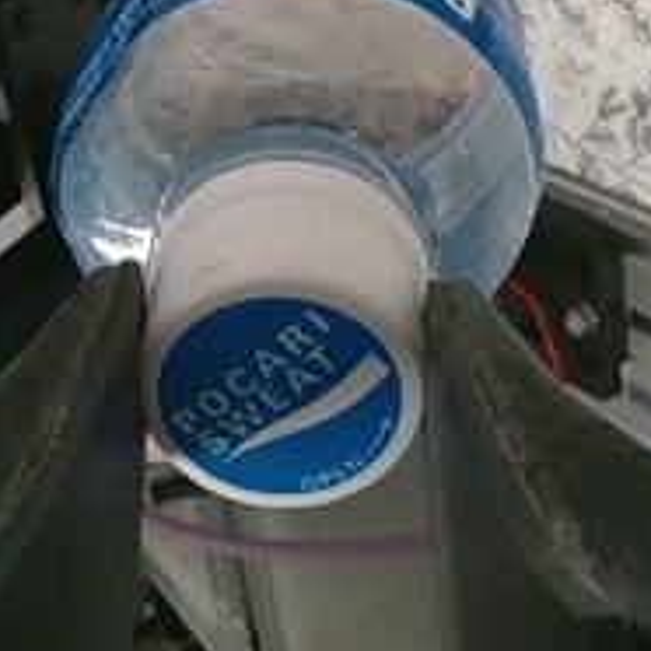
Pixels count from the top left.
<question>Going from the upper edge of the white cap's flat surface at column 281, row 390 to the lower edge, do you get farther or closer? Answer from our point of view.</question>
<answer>Farther</answer>
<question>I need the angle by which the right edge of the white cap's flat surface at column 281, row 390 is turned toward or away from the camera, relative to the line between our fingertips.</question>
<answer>Away from the camera by 3°</answer>
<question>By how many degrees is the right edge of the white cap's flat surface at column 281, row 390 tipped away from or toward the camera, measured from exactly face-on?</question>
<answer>Away from the camera by 2°</answer>
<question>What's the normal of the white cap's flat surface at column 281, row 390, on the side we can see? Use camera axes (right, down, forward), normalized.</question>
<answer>(0.05, 0.54, -0.84)</answer>
